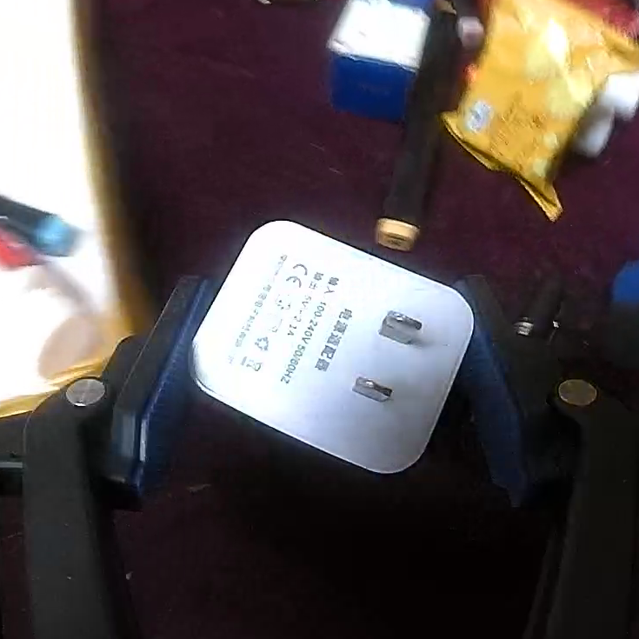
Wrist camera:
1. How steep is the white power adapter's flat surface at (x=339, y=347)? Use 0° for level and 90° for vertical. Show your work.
Normal (right, down, forward): [0.02, -0.23, -0.97]
Up: [0.06, -0.33, -0.94]
Result: 6 degrees
